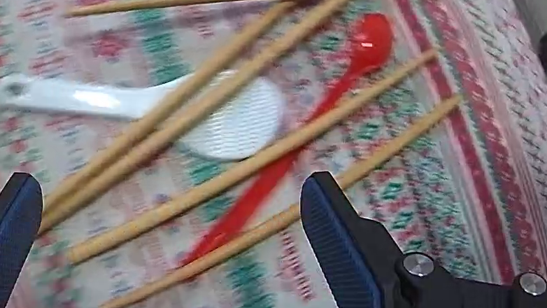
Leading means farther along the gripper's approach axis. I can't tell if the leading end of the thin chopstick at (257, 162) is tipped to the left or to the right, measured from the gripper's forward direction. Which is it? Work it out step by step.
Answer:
Ends: right (434, 49); left (68, 258)
Axis, left to right (right, down, forward): [0.81, -0.46, 0.36]
Fingers: [-0.22, -0.45, 0.87]
Result: Right
